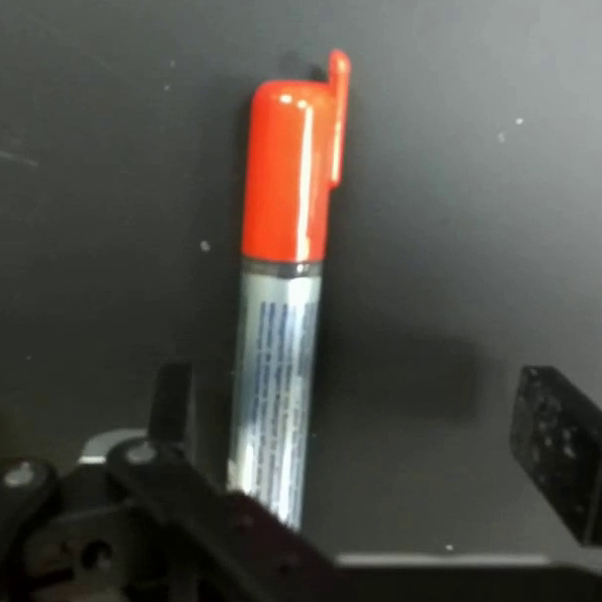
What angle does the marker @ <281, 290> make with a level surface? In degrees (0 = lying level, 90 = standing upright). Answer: 0°
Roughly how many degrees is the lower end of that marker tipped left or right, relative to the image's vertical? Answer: left by 5°
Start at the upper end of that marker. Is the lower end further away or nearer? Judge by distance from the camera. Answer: further away
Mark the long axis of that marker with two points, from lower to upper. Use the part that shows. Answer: <262, 525> and <300, 49>
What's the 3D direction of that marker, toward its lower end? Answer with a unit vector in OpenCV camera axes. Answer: (-0.08, 0.96, 0.25)
